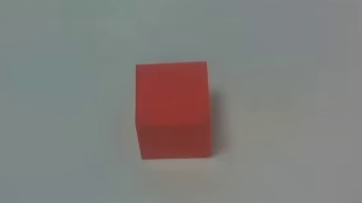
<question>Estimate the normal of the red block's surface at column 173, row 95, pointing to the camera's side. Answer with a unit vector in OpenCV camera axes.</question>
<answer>x=-0.02, y=-0.57, z=-0.82</answer>
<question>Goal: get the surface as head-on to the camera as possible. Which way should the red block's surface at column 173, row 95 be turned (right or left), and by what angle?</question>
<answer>turn it 2 deg right</answer>
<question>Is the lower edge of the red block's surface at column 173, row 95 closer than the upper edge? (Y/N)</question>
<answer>Y</answer>
